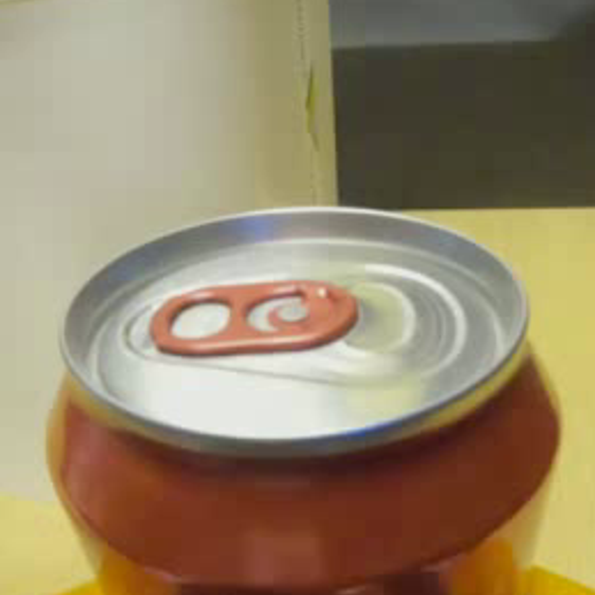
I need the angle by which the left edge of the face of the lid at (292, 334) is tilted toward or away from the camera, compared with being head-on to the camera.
Away by 8°
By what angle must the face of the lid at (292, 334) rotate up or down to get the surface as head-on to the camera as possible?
Turn it down by 49°
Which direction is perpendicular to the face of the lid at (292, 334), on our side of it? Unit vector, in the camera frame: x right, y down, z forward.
(-0.08, -0.79, -0.61)
